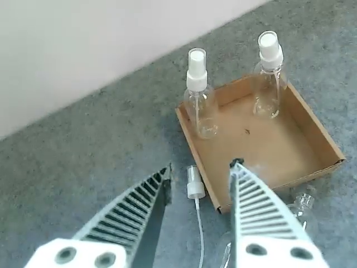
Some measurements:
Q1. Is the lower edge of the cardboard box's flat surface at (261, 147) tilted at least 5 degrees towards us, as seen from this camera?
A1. yes

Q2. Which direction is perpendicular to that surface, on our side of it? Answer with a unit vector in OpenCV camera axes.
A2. x=-0.24, y=-0.43, z=-0.87

